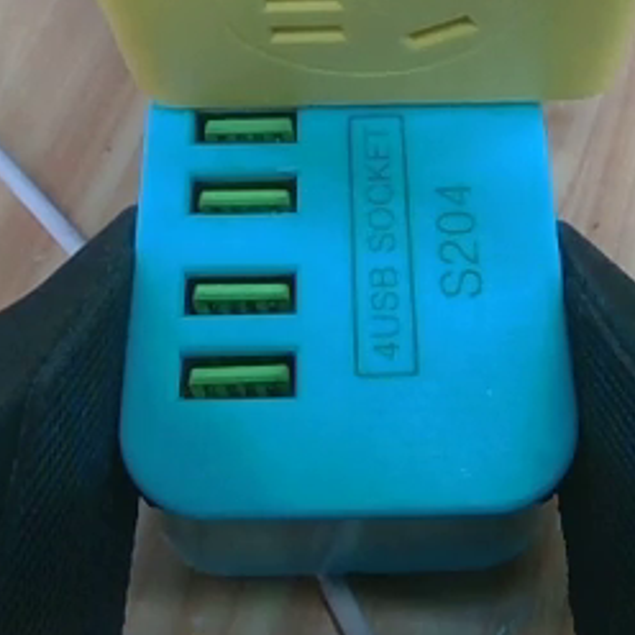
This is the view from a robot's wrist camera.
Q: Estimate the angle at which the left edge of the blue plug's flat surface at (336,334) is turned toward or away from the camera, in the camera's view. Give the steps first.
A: Normal (right, down, forward): [-0.04, -0.33, -0.94]
Result: 2° away
